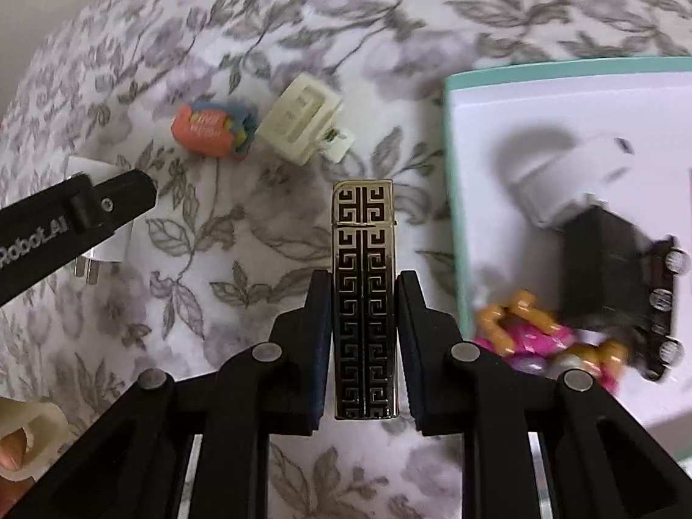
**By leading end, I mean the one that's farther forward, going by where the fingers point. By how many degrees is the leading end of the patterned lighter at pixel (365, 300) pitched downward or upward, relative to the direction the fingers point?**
up by 63°

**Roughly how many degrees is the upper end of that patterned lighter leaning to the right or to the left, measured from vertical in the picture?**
left by 2°

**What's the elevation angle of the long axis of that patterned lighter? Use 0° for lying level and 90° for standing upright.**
9°

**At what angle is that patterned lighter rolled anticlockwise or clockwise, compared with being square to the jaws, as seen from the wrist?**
anticlockwise by 2°

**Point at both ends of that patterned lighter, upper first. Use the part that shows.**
(361, 179) and (368, 420)

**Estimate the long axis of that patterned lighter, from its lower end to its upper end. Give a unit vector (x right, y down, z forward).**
[-0.02, -1.00, 0.02]

